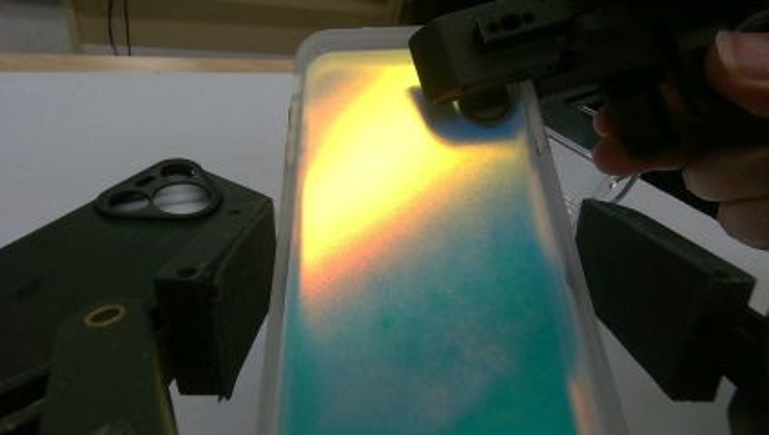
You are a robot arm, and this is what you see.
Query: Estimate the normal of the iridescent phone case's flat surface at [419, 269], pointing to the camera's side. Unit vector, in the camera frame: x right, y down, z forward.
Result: (-0.01, -0.44, -0.90)
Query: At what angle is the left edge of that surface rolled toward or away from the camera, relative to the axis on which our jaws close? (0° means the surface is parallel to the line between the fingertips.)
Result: Away by 1°
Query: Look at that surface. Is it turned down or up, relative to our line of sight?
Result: Up
